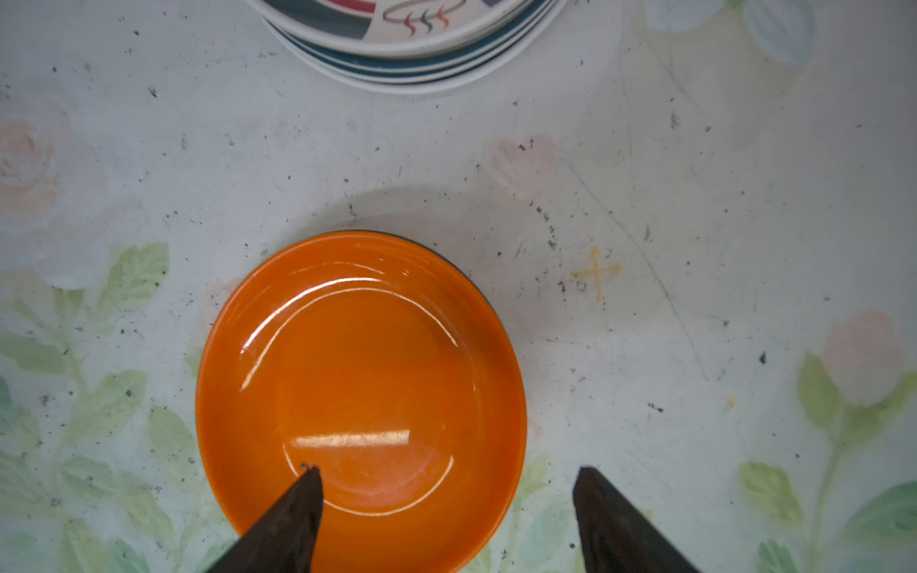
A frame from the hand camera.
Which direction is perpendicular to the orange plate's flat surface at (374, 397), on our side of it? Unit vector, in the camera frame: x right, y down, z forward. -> (0.01, 0.04, -1.00)
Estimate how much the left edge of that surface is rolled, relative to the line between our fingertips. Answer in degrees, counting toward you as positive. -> -2
